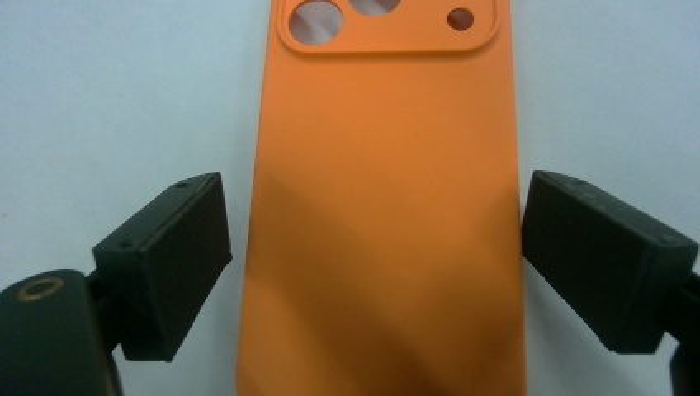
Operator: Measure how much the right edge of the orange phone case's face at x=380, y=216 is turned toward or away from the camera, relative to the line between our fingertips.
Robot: Toward the camera by 5 degrees
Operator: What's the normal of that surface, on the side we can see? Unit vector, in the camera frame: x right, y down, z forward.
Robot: [-0.08, -0.16, -0.98]
